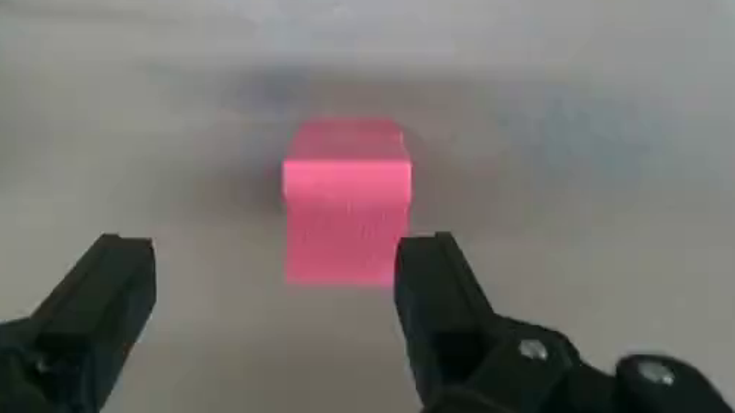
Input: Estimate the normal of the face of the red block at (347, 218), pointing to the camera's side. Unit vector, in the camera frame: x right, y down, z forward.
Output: [0.07, 0.31, -0.95]
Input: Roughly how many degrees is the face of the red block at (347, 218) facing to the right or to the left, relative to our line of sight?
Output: 2 degrees to the right
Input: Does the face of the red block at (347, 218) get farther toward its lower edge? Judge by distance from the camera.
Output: yes
